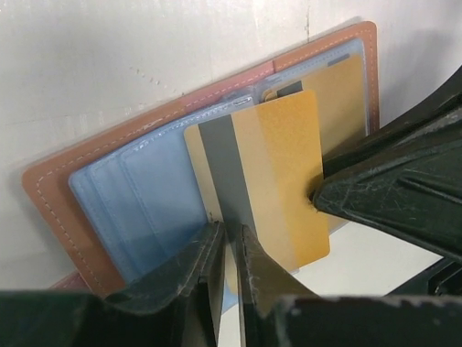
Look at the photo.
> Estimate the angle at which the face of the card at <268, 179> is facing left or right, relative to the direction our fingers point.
right by 27 deg
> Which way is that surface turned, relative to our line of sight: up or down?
down
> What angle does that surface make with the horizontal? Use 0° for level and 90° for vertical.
10 deg
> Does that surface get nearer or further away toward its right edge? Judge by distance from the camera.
further away
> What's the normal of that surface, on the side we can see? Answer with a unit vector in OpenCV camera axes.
(0.38, 0.33, -0.87)
